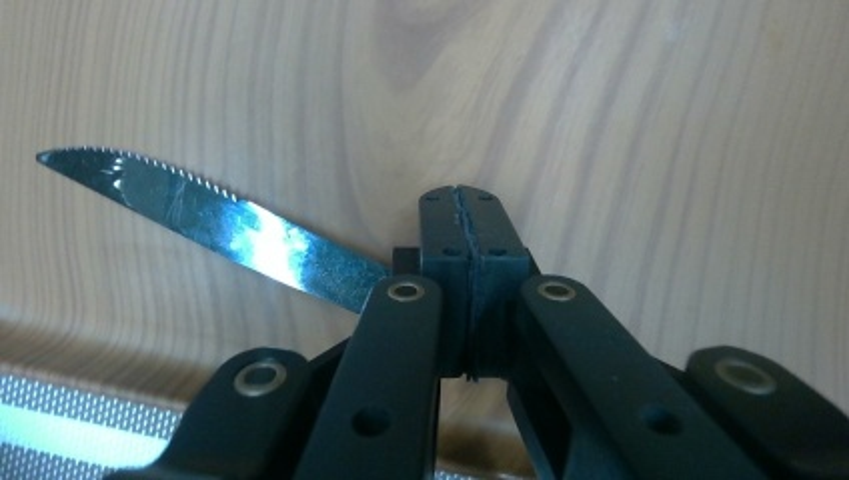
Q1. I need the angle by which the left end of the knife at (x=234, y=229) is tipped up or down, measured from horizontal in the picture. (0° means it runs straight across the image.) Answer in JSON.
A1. {"direction": "up", "degrees": 25}

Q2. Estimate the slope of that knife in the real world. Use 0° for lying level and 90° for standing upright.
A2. 2 deg

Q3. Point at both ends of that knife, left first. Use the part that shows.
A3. (x=45, y=141) and (x=377, y=296)

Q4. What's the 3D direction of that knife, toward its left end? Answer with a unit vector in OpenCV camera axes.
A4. x=-0.91, y=-0.42, z=0.03

